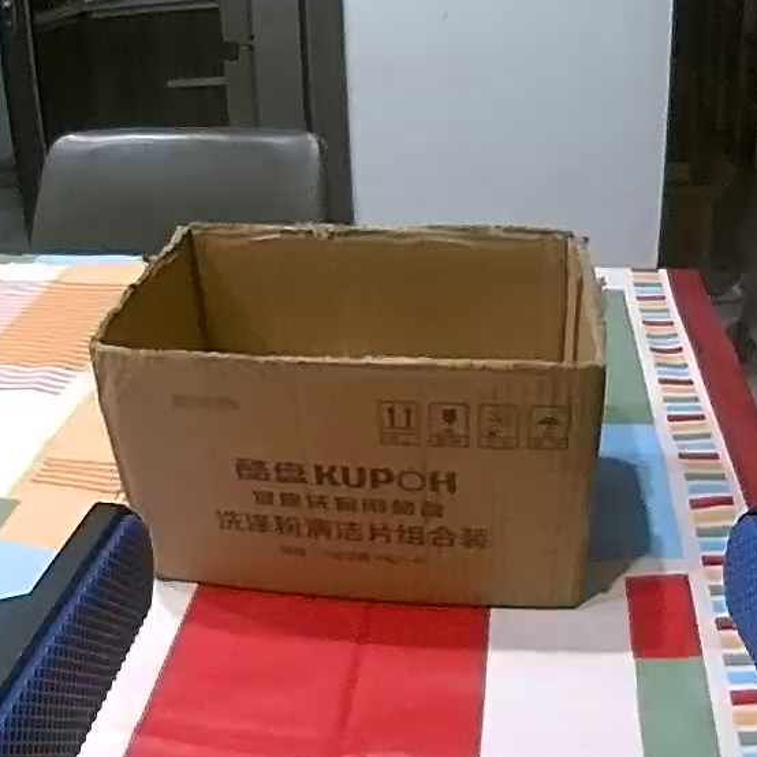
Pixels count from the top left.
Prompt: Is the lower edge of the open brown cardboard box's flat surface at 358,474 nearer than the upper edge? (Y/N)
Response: N

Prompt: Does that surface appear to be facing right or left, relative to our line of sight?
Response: left

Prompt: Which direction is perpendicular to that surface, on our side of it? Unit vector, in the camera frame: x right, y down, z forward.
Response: (-0.15, 0.55, -0.82)

